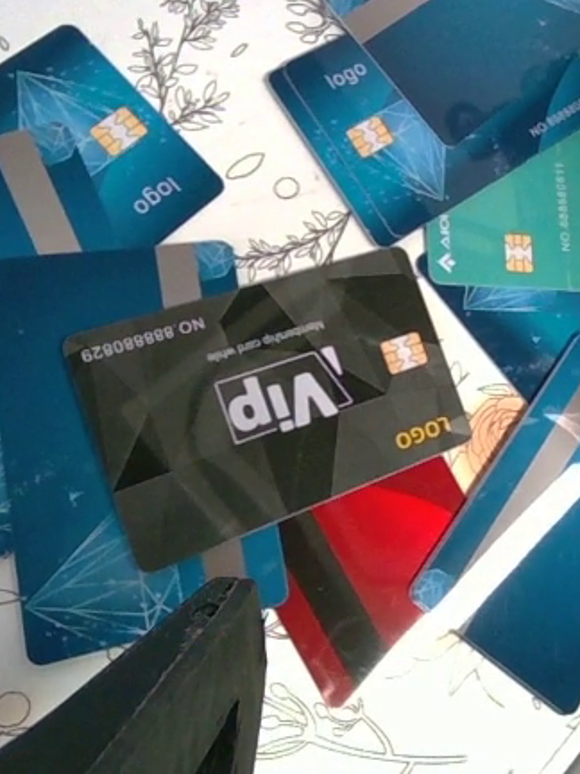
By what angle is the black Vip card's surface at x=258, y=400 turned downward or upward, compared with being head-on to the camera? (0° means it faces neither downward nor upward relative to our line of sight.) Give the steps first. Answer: Normal (right, down, forward): (0.21, -0.14, -0.97)
Result: 7° up
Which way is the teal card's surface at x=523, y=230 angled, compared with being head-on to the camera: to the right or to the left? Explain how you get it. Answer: Normal (right, down, forward): (0.20, -0.11, -0.97)
Result: right
